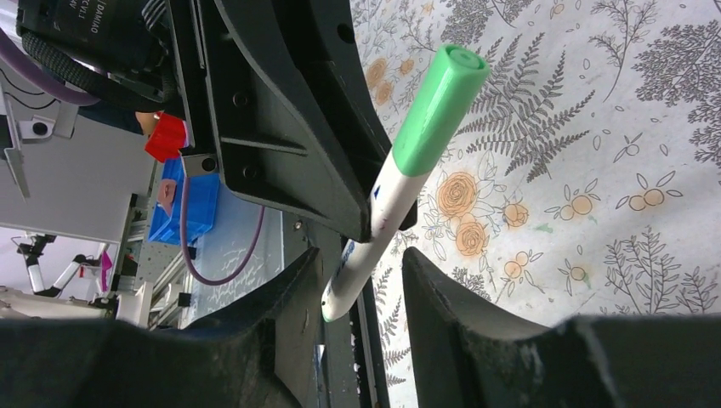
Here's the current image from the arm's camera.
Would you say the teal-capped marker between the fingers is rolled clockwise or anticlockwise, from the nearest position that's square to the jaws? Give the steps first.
Ends: upper x=469, y=50; lower x=329, y=322
Axis, lower to upper (right, down, forward): x=0.30, y=-0.69, z=-0.66
Fingers: x=0.01, y=-0.76, z=0.65
Result: Clockwise.

